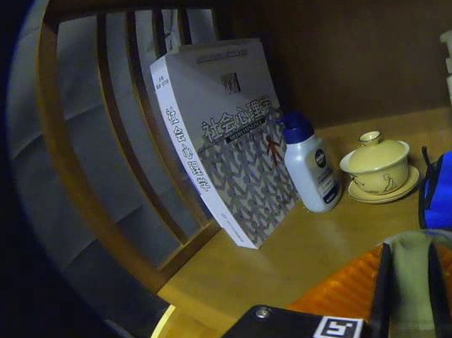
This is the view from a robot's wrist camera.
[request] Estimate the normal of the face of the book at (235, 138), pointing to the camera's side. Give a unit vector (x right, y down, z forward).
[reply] x=0.63, y=-0.09, z=-0.77
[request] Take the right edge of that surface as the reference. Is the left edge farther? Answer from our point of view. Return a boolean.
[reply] False
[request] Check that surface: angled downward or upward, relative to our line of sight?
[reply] Upward
